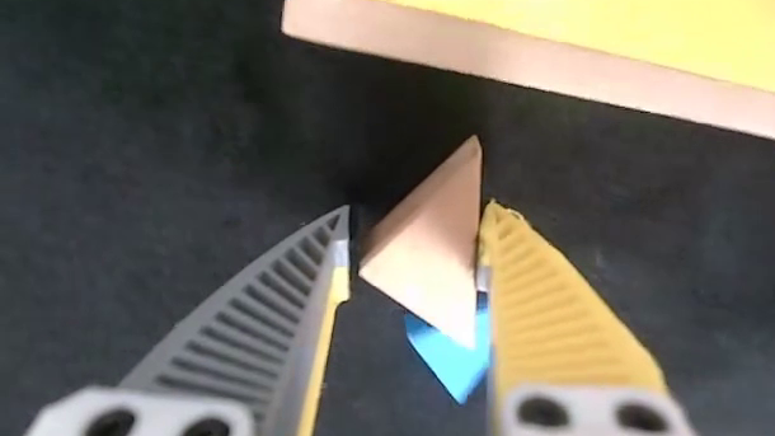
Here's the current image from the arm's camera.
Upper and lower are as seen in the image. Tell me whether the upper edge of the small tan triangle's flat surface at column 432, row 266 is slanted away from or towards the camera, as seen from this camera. towards the camera
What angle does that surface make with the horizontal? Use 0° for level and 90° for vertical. 13°
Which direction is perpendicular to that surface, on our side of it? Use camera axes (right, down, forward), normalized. (0.07, 0.42, -0.90)
